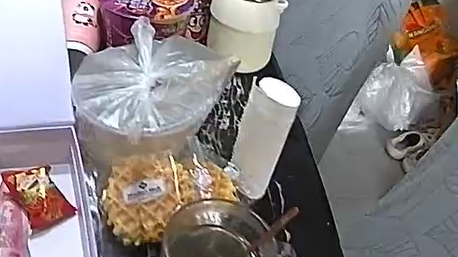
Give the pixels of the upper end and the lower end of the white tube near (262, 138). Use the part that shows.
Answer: (278, 78) and (243, 197)
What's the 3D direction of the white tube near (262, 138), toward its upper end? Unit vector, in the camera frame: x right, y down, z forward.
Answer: (0.19, -0.78, -0.60)
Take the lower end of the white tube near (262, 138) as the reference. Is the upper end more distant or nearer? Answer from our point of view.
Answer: Nearer.
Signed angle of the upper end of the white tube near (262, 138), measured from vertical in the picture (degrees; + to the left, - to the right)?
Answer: -16
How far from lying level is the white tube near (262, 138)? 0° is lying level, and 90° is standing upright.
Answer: 88°.
